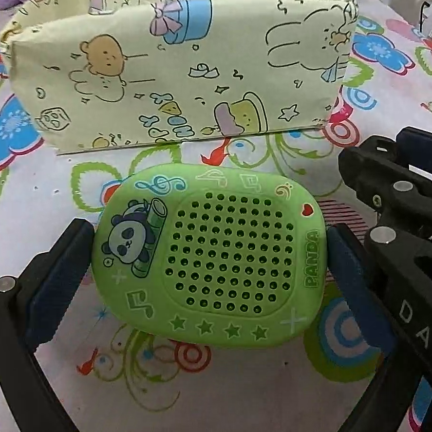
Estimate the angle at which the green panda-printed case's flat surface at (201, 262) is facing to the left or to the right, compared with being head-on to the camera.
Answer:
left by 2°
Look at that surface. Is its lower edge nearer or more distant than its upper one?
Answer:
nearer
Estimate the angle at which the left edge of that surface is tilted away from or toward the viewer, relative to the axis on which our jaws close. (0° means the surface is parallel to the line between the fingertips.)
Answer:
away by 2°
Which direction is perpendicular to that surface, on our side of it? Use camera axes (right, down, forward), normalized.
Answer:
[0.01, -0.38, -0.93]
